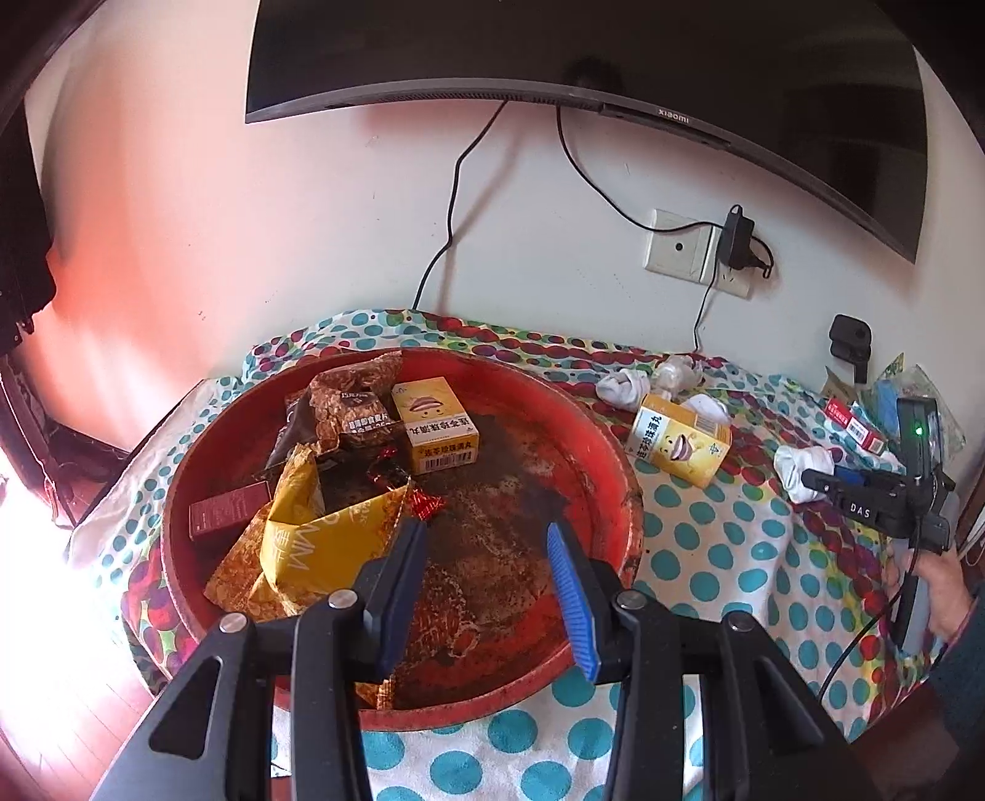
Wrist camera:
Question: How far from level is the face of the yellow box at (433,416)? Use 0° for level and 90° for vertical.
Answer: 2°

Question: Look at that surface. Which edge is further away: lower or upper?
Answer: the upper edge

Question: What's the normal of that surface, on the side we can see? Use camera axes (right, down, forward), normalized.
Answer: x=0.12, y=-0.83, z=-0.55

